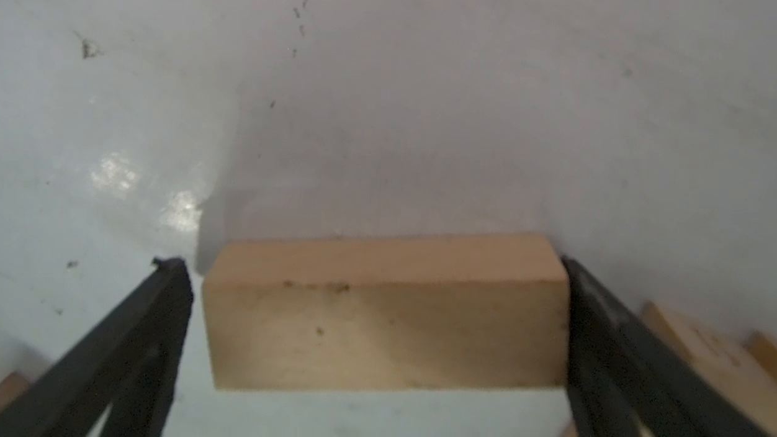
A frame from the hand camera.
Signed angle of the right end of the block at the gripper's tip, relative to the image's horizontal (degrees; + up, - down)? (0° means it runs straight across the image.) 0
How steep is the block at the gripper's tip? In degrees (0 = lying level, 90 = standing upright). 0 degrees
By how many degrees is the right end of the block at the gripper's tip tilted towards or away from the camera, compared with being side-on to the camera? towards by 2 degrees
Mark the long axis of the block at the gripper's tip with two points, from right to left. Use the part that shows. x=575, y=317 and x=197, y=315
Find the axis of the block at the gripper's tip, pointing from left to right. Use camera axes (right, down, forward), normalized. x=1.00, y=-0.02, z=-0.02
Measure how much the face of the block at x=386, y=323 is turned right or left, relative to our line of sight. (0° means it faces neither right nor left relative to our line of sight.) left by 1 degree
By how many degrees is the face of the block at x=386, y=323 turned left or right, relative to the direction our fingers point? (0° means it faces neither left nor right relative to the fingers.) left by 3 degrees
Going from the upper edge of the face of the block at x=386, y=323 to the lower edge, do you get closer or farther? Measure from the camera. farther
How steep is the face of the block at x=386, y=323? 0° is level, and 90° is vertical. 4 degrees
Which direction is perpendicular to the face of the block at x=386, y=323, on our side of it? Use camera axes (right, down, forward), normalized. x=0.00, y=0.47, z=-0.88
